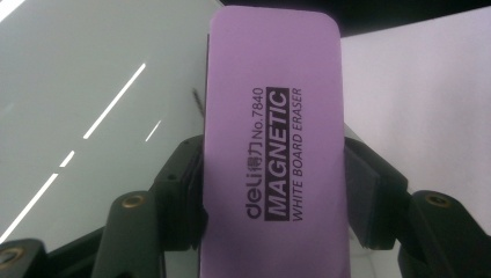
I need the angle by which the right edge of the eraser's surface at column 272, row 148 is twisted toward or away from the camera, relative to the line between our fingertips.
away by 3 deg
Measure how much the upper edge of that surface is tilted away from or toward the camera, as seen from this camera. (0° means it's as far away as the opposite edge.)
away by 3 deg
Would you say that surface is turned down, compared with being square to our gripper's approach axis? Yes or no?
no
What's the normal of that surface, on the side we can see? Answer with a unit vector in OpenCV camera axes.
[0.05, -0.08, -1.00]
